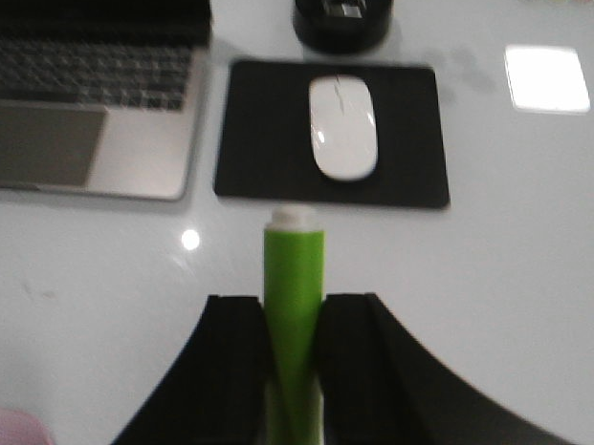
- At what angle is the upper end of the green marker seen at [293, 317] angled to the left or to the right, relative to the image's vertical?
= 1° to the left.
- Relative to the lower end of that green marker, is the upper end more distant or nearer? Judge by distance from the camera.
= Nearer.
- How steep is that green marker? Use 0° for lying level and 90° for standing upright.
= 33°.
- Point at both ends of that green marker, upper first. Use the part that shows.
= [291, 205] and [294, 444]
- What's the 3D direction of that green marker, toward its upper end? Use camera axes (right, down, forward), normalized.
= (-0.01, -0.99, -0.11)
